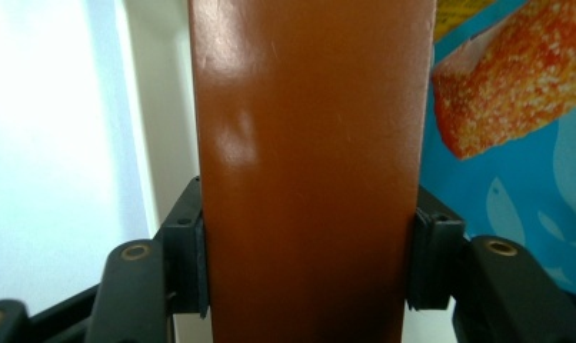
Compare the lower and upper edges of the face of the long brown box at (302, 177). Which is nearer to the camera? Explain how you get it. Normal (right, down, forward): x=0.05, y=0.12, z=-0.99
Result: upper
